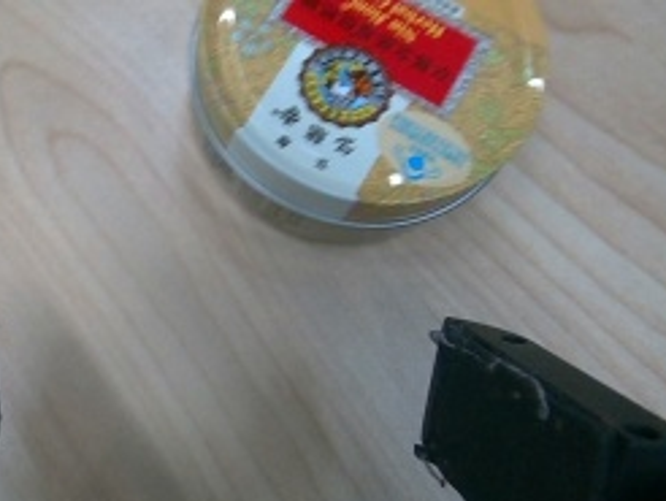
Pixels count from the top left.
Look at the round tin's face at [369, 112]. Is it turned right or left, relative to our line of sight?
Right

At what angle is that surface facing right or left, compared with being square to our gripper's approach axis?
Right by 1°

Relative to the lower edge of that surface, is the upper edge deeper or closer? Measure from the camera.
Deeper

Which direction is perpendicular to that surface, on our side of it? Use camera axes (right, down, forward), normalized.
(0.30, -0.31, -0.90)

